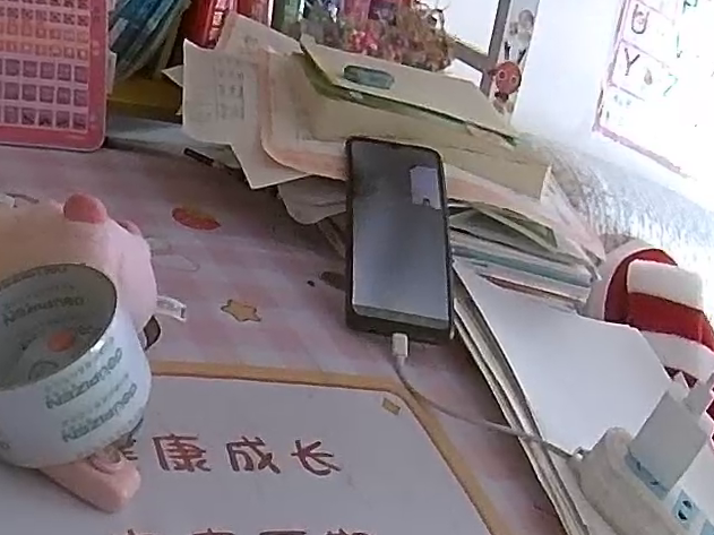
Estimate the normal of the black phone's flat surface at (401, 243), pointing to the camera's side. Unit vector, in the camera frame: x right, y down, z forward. x=0.16, y=-0.55, z=-0.82
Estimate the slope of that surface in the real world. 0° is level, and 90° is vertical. 34 degrees
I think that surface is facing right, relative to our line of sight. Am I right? yes
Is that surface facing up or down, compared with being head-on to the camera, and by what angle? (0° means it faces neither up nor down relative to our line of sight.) up by 36 degrees
